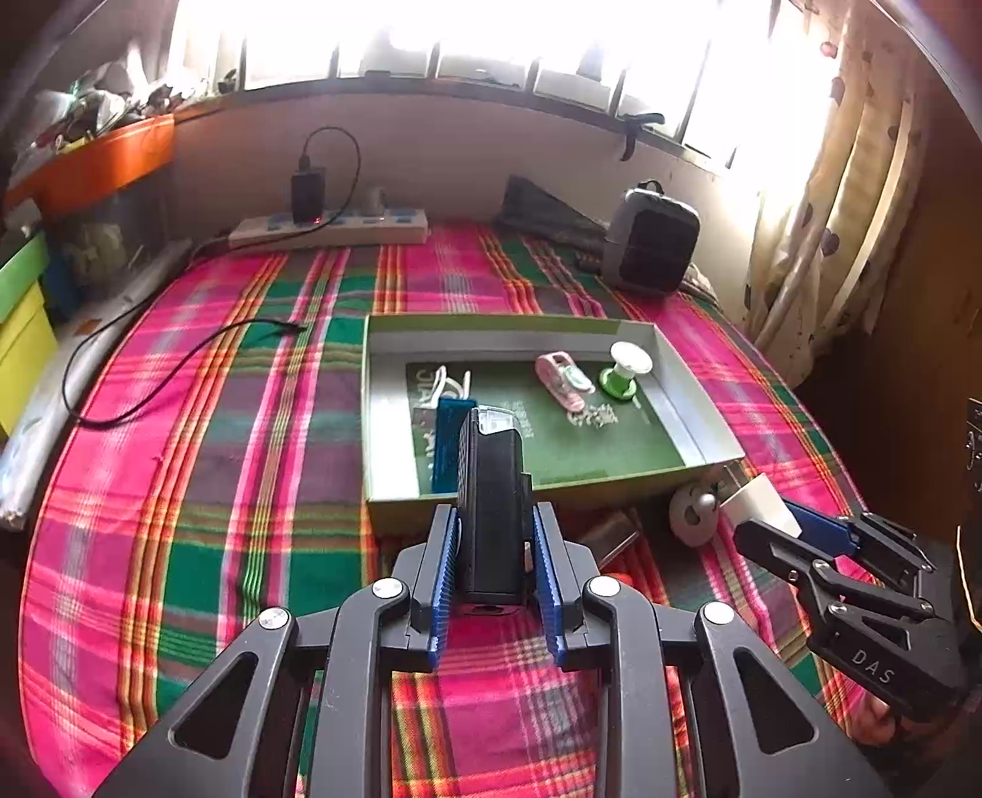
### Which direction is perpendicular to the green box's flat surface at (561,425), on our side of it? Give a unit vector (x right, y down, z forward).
(0.18, -0.70, -0.69)

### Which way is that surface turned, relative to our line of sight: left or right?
Right

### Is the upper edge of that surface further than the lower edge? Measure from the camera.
Yes

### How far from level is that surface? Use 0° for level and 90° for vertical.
1 deg

